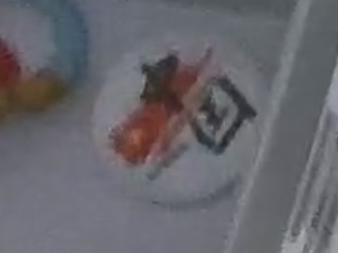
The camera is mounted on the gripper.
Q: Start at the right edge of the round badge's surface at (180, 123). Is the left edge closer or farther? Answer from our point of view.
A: Farther.
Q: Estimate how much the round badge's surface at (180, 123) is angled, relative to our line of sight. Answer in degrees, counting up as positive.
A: 16
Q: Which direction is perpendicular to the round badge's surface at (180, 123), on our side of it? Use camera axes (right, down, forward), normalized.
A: [-0.34, -0.25, -0.90]
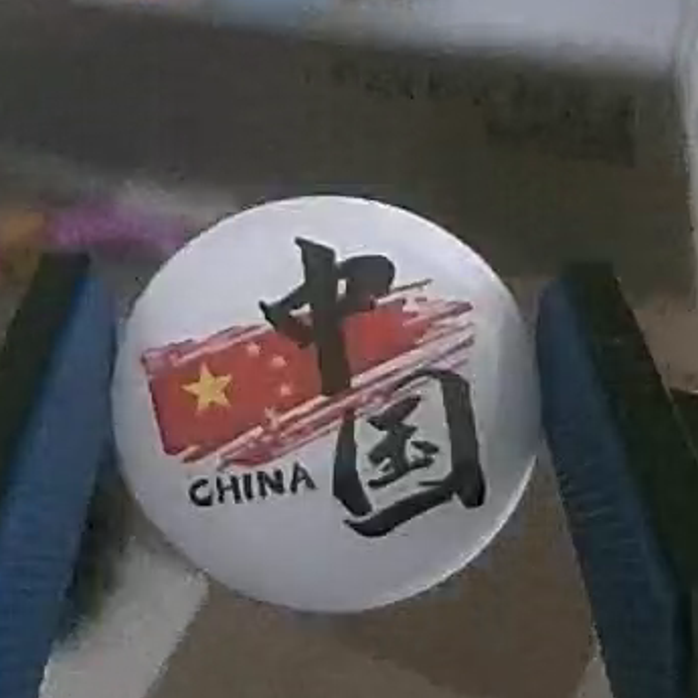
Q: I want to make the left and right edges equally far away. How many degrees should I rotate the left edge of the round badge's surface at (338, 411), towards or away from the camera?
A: Turn it 2° away from the camera.
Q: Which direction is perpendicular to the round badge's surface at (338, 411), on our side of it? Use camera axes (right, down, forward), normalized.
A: [0.03, -0.21, -0.98]
